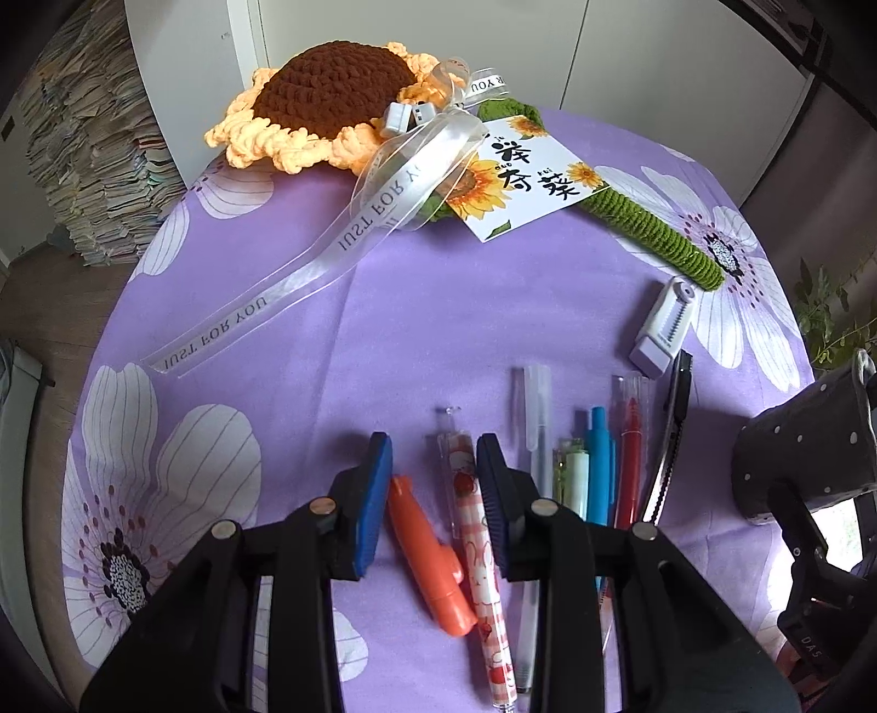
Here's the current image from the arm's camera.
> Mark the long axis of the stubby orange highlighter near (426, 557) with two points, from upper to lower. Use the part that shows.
(391, 476) and (465, 635)
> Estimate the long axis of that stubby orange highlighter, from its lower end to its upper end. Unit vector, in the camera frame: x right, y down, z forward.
x=-0.40, y=-0.81, z=0.43
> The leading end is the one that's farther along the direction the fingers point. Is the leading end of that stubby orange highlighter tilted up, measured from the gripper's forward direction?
Yes.
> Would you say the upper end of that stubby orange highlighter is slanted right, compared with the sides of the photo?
No.
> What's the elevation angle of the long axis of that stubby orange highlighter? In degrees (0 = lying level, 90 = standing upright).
3°.
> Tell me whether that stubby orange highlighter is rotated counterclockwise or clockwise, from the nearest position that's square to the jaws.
Counterclockwise.
